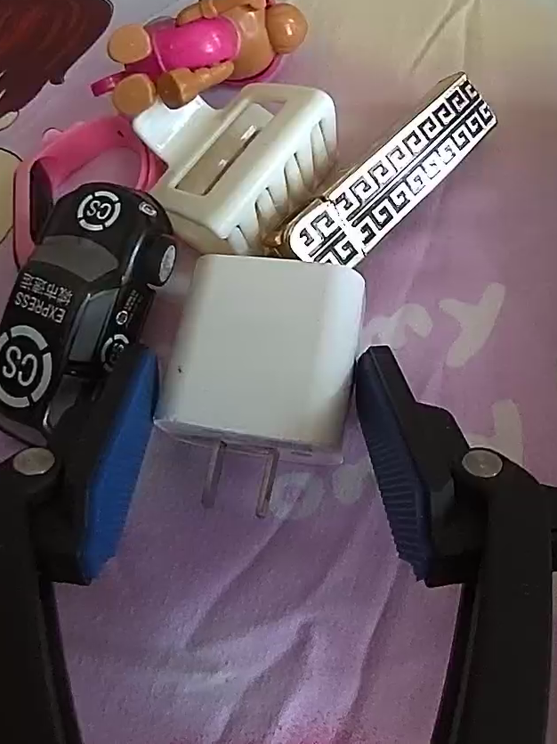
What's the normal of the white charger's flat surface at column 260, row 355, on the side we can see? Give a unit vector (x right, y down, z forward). [-0.07, -0.26, -0.96]
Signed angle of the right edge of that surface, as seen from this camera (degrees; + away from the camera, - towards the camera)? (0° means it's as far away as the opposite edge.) -6
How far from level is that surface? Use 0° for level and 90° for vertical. 6°
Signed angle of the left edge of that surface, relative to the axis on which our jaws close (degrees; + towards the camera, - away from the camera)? -7
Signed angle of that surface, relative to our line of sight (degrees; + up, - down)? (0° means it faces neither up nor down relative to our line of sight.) 17
